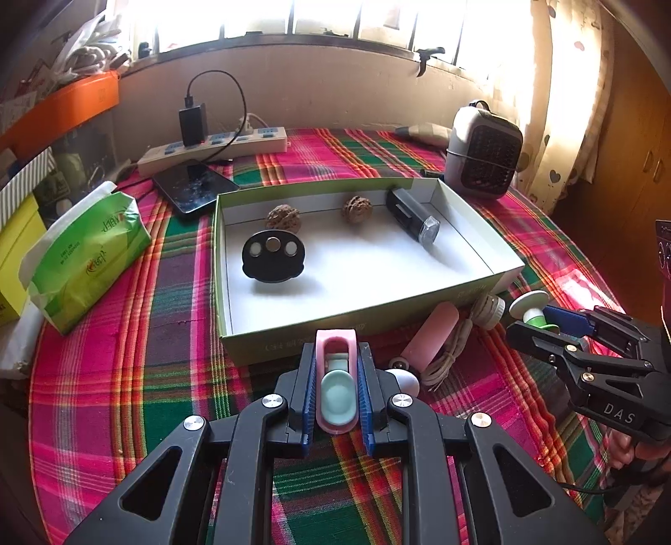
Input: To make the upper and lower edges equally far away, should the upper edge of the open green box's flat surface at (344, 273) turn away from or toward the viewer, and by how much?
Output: turn it toward the viewer by 43 degrees
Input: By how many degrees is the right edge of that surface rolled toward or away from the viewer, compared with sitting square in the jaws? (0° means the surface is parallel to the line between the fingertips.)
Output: away from the viewer by 5 degrees
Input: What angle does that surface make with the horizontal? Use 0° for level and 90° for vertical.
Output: 1 degree
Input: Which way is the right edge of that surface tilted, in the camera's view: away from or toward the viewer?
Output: away from the viewer
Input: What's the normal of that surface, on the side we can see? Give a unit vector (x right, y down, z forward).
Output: [0.10, -0.68, -0.73]
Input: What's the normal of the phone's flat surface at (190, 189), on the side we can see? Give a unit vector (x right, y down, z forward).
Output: [0.11, -0.68, -0.72]
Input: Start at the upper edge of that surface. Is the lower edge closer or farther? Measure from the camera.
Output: closer
